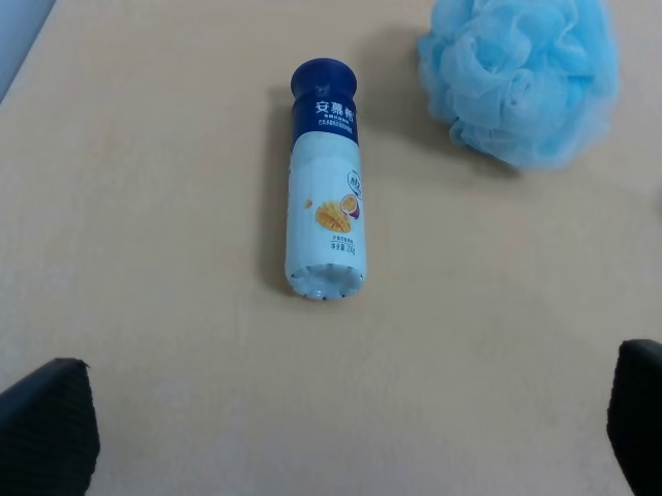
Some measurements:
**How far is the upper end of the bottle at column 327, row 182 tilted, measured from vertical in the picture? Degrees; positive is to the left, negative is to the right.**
1

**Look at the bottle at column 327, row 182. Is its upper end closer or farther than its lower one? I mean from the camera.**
Farther

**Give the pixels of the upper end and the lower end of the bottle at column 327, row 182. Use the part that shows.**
column 326, row 59 and column 328, row 300

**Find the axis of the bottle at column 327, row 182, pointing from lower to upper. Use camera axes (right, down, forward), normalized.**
x=-0.01, y=-0.87, z=0.50

